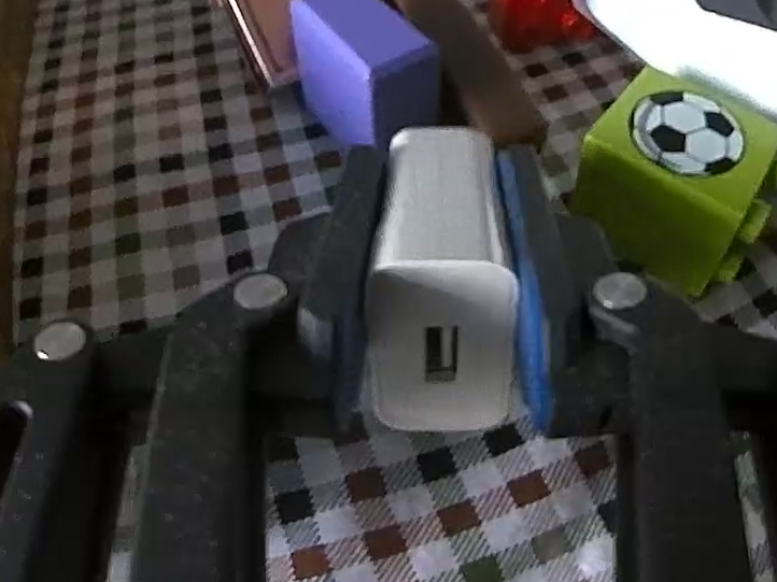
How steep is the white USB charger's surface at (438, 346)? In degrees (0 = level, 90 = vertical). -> 68°
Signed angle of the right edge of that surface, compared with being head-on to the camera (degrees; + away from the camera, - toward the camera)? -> 0
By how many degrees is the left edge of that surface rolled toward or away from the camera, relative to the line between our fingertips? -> 1° away
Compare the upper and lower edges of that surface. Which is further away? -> Lower
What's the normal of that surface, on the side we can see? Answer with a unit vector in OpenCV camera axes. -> (-0.07, 0.61, -0.79)
